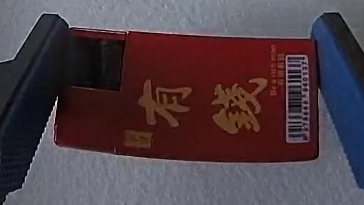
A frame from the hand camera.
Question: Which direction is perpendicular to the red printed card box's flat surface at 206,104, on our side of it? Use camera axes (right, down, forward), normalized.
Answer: (-0.02, -0.13, -0.99)

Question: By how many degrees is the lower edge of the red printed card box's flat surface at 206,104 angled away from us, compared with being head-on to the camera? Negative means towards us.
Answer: -7

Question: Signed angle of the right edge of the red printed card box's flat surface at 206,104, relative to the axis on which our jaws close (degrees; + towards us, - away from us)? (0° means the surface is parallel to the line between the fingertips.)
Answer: 1

